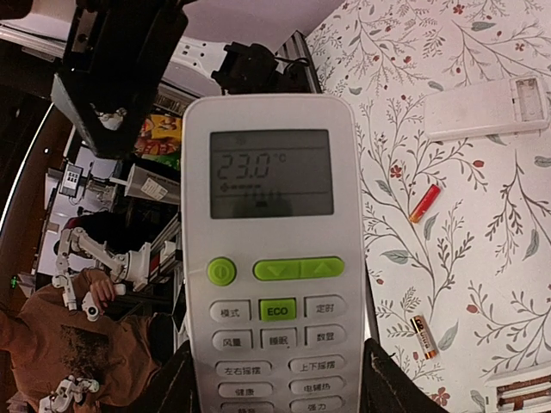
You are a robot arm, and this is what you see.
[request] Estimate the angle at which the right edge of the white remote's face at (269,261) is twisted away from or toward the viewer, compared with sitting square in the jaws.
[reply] 1 degree away from the viewer
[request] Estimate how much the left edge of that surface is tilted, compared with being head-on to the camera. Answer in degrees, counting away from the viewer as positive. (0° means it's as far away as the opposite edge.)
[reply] 1
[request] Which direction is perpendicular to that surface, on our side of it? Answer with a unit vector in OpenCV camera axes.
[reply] [0.00, -0.05, -1.00]
